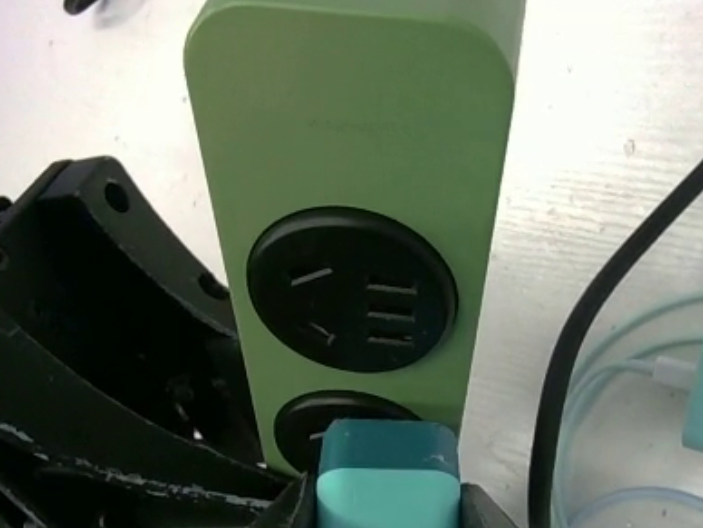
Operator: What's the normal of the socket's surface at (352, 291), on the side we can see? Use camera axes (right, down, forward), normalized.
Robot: x=-0.18, y=0.64, z=-0.74
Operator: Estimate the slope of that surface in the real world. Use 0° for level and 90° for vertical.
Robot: 53 degrees
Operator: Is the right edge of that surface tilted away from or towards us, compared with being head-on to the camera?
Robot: towards us
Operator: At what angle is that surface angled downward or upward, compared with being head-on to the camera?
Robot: 43 degrees downward
